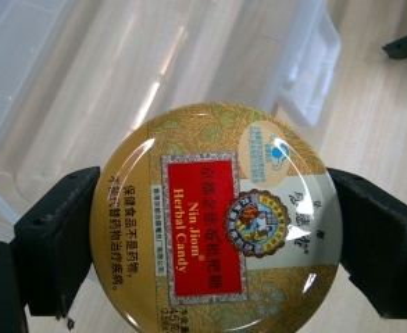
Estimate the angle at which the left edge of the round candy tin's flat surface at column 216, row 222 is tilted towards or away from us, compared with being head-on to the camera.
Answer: 5 deg towards us
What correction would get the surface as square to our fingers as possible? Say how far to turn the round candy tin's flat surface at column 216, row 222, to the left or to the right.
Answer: turn it 1 deg to the right
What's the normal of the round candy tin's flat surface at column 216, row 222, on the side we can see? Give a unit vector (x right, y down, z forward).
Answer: (0.05, -0.09, -0.99)
